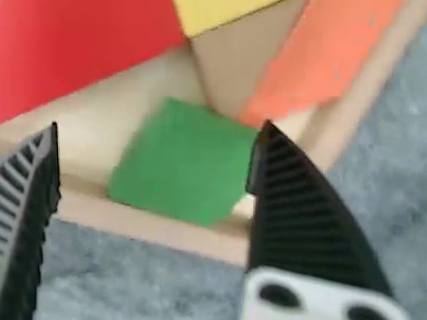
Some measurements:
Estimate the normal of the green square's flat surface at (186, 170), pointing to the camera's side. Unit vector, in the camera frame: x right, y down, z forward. x=0.29, y=0.49, z=-0.82
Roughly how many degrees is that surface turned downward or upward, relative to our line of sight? down by 32°
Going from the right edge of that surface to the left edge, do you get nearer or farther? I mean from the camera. nearer
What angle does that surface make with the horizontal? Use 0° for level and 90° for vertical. 3°
